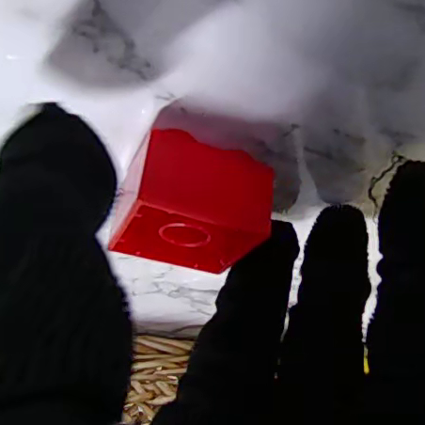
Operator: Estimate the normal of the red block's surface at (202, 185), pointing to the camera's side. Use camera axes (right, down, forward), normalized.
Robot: [0.39, -0.38, -0.84]
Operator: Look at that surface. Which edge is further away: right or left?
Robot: The right edge.
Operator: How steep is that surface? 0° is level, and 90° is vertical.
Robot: 90 degrees.
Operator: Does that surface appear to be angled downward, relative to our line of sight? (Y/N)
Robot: N
